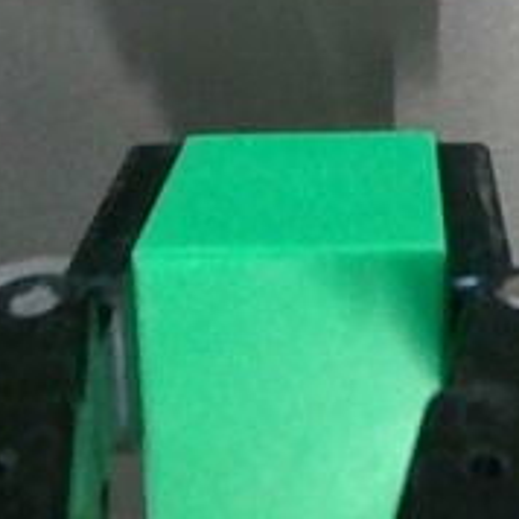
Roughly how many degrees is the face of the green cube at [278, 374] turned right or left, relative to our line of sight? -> left by 3°
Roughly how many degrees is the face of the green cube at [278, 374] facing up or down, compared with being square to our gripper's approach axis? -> down by 1°
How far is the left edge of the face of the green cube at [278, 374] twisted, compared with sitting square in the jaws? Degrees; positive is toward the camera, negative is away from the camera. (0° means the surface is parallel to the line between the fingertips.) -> 2
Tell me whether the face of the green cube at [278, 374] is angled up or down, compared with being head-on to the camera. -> down
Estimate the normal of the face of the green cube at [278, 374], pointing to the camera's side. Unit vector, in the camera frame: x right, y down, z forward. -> [-0.06, 0.45, -0.89]
